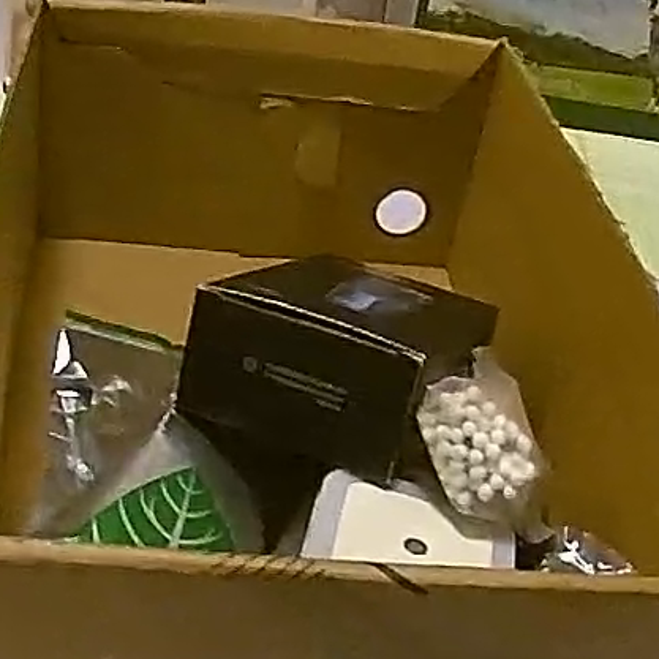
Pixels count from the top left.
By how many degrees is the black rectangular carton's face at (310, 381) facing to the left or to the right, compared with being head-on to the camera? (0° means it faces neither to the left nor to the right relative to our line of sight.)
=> To the left by 21°
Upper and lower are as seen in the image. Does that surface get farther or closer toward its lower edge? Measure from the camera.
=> Farther
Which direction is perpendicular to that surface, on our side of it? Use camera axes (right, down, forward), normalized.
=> (-0.33, 0.17, -0.93)
